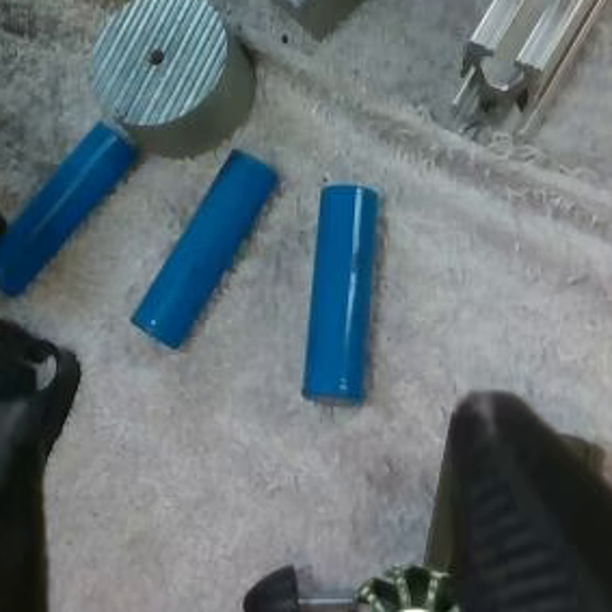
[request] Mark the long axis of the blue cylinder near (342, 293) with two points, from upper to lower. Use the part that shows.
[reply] (354, 186) and (330, 403)
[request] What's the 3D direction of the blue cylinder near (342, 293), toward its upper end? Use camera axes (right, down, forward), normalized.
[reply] (0.12, -0.97, 0.23)
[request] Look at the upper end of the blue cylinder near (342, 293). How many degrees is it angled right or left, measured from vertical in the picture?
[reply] 6 deg right
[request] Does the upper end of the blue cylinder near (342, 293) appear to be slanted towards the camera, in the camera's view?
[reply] no
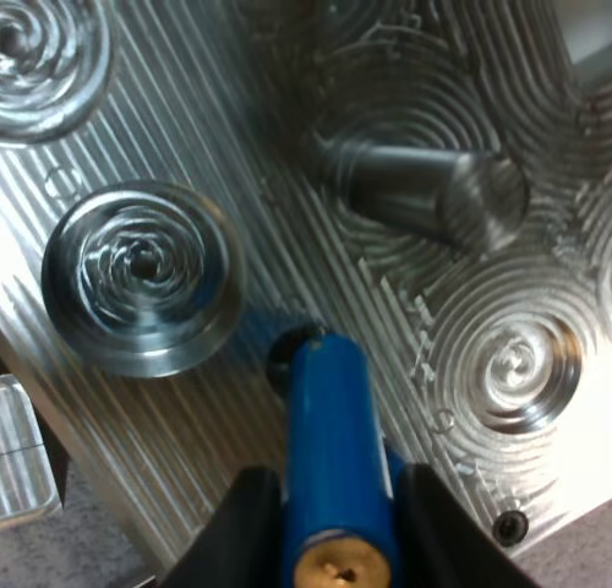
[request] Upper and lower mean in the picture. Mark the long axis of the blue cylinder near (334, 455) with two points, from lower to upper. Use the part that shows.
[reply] (343, 586) and (327, 335)
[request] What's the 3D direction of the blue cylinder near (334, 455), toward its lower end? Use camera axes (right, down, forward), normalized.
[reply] (0.00, 0.31, -0.95)
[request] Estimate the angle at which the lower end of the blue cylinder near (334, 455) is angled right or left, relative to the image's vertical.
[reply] 4 deg right
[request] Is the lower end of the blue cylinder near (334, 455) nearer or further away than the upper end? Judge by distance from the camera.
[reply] nearer
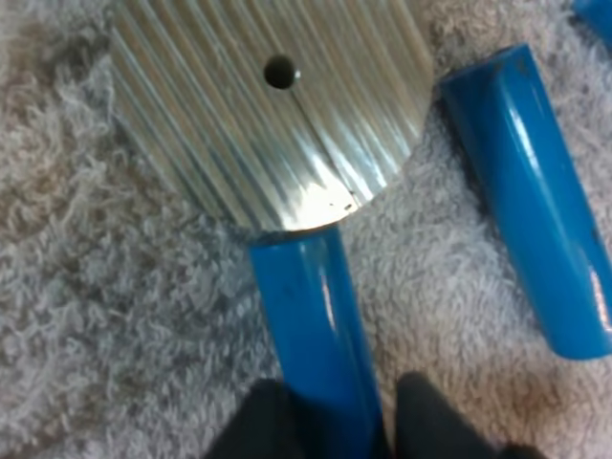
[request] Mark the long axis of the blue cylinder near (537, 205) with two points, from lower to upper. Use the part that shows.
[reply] (593, 358) and (484, 58)
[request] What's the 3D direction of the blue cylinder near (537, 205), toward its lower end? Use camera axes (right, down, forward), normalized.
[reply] (0.40, 0.90, 0.17)
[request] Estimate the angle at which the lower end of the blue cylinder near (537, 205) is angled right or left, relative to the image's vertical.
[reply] 20 deg right
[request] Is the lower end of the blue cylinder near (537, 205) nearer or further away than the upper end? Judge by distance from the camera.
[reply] further away
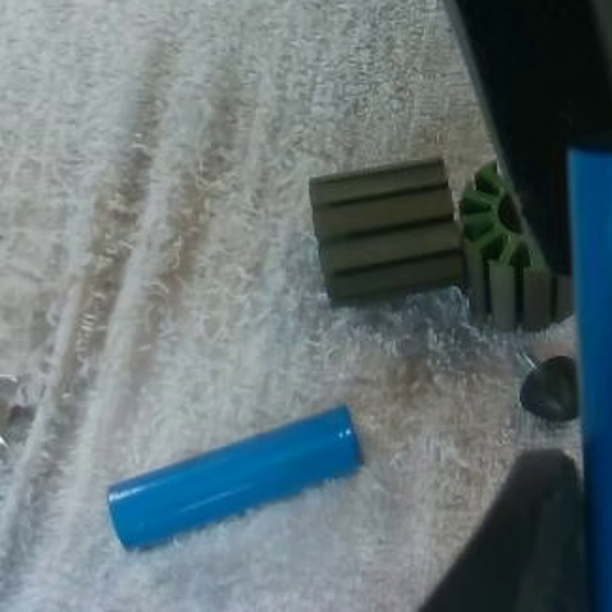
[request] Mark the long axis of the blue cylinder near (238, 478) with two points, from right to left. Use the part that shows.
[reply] (355, 435) and (113, 523)
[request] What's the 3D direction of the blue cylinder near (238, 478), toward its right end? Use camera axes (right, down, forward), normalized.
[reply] (0.95, -0.31, -0.02)
